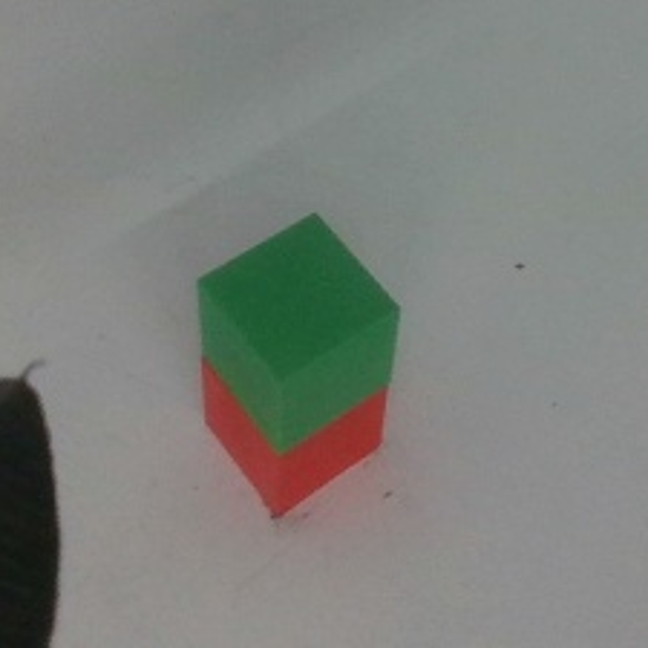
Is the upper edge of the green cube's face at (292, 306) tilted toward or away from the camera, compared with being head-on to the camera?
away
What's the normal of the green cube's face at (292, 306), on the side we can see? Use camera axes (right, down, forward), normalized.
(-0.04, -0.52, -0.85)
